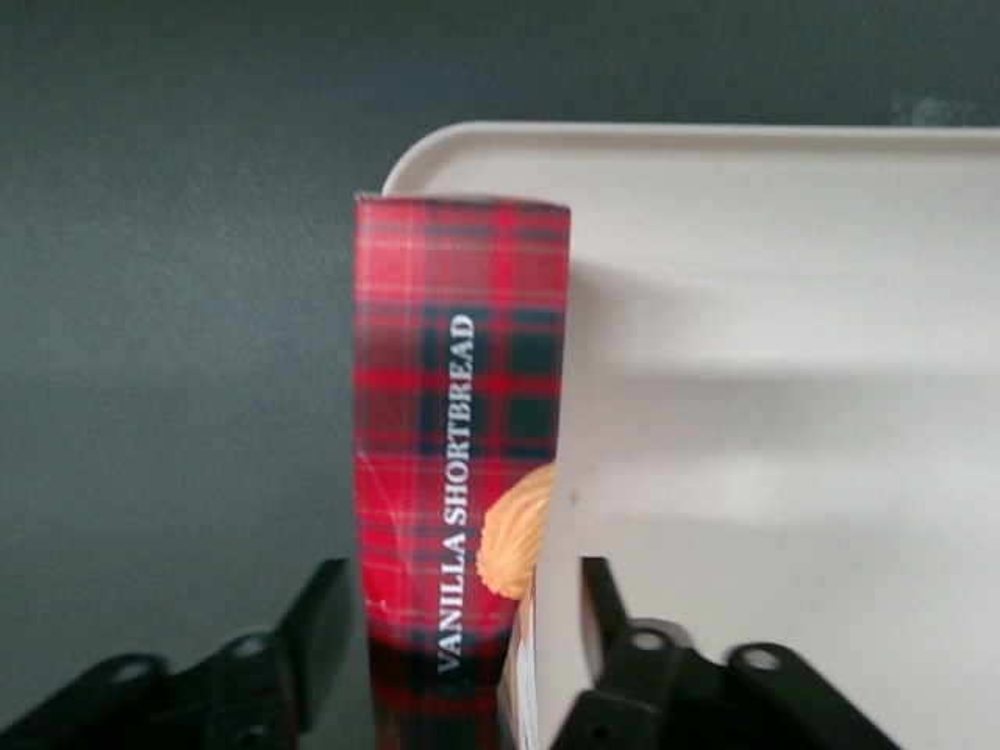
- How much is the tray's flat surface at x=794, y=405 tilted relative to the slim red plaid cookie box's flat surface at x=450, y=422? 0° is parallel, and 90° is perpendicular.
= 1 degree
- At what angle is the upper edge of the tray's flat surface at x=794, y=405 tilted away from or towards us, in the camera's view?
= towards by 8 degrees
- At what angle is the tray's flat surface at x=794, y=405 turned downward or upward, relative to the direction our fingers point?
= up by 5 degrees
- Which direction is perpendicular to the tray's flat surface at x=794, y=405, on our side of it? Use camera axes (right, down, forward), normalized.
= x=0.02, y=0.07, z=-1.00
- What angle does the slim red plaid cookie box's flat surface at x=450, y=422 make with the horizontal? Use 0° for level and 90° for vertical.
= 1 degree
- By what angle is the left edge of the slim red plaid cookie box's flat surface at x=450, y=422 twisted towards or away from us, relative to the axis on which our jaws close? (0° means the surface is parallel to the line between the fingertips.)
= towards by 1 degree
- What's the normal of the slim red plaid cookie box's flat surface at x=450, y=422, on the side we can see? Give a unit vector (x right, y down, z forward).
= x=0.02, y=0.06, z=-1.00
